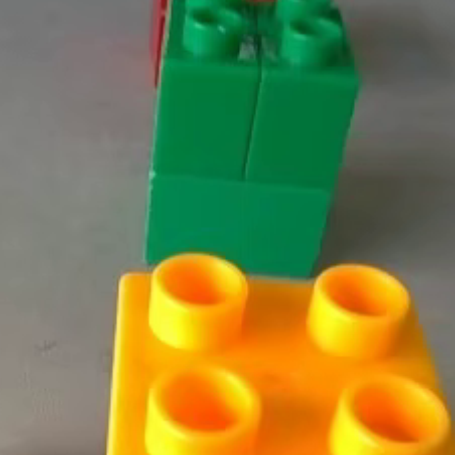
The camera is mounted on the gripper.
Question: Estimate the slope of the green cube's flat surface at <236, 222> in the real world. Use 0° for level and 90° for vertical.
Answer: 84°

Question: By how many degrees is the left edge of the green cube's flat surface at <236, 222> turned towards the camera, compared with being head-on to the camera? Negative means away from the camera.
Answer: 0

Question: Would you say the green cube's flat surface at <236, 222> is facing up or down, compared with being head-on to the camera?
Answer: down

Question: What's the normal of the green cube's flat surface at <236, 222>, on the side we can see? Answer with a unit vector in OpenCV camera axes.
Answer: x=0.00, y=0.46, z=-0.89

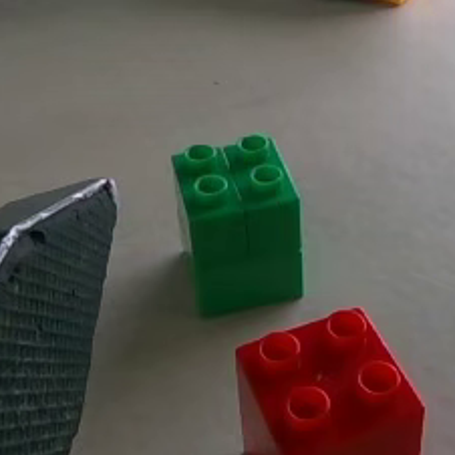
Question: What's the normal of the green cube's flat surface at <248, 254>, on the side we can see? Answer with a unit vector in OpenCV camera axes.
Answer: x=0.15, y=0.62, z=-0.77

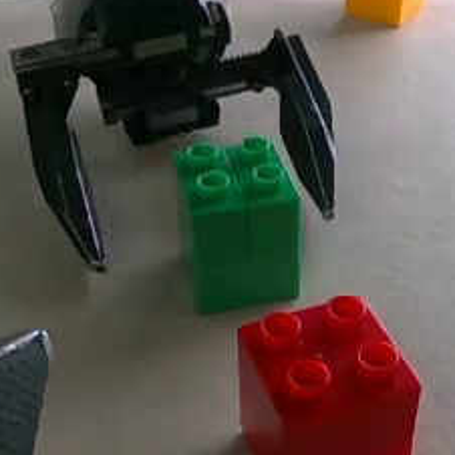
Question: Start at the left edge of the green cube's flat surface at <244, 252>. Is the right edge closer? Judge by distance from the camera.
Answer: no

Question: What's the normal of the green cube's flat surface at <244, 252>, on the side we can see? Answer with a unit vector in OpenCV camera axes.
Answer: x=0.15, y=0.58, z=-0.80

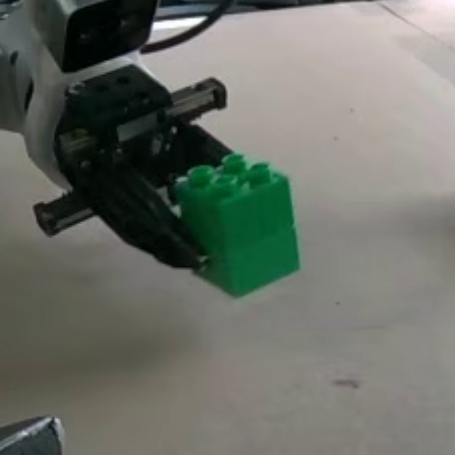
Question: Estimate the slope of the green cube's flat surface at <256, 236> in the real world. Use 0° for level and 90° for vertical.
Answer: 89°

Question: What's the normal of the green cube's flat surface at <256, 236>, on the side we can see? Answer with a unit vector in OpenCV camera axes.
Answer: x=0.41, y=0.37, z=-0.83

